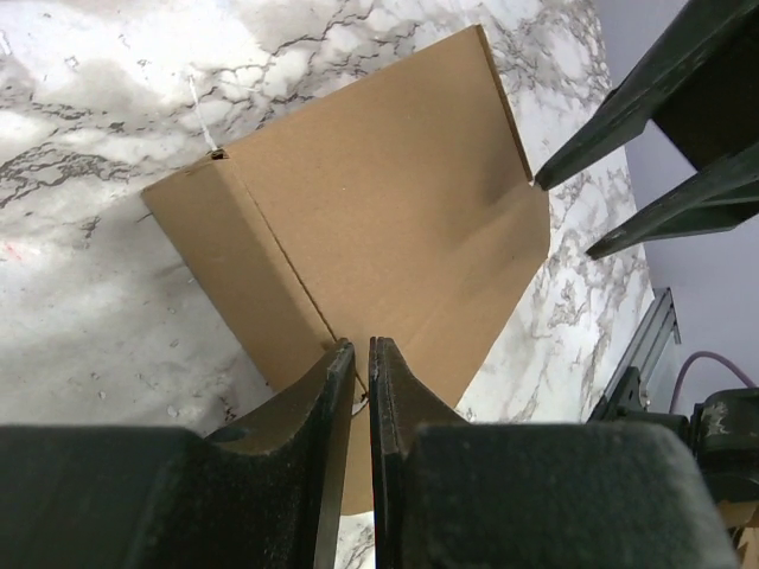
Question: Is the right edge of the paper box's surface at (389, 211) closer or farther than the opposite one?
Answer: Farther

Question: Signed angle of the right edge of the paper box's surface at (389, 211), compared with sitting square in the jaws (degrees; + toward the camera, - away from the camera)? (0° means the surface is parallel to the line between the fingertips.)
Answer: -48

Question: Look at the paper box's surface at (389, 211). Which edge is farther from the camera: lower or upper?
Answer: Upper

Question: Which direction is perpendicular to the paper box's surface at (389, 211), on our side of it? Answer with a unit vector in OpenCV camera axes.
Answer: x=0.74, y=-0.08, z=-0.67

